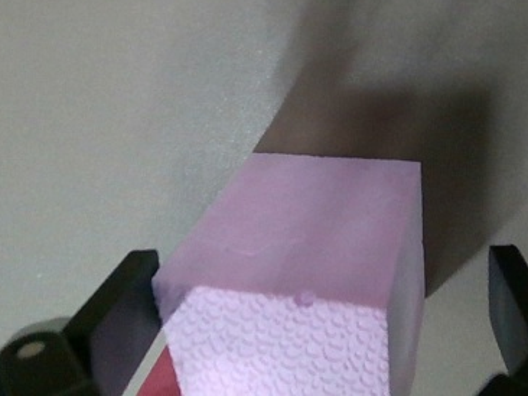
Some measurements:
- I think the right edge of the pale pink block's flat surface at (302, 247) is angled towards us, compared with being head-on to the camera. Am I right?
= yes
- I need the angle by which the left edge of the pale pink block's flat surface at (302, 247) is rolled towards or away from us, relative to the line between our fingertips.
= 3 degrees away from us
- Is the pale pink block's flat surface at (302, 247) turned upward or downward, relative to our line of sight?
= upward
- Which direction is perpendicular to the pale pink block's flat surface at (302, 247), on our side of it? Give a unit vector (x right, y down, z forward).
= x=-0.14, y=-0.82, z=-0.55
